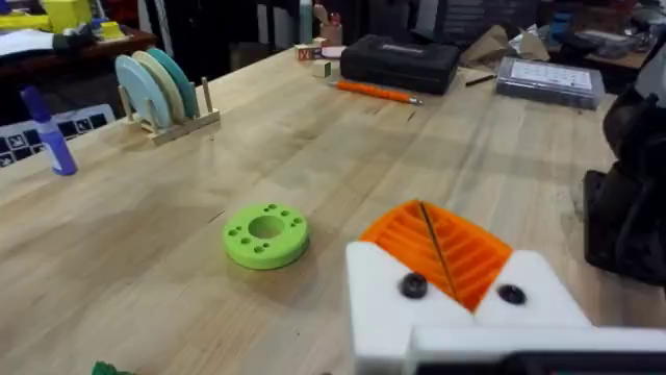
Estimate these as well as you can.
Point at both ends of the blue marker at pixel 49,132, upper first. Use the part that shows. 28,87 and 68,175
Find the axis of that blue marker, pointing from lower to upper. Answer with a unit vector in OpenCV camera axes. [-0.01, -0.85, -0.53]
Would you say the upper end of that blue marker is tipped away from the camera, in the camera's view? nope
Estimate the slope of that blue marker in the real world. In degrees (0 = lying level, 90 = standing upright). 86 degrees
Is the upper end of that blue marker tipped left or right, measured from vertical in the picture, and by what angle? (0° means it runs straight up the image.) left by 24 degrees
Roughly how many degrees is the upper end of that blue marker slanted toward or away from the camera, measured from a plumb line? away by 4 degrees
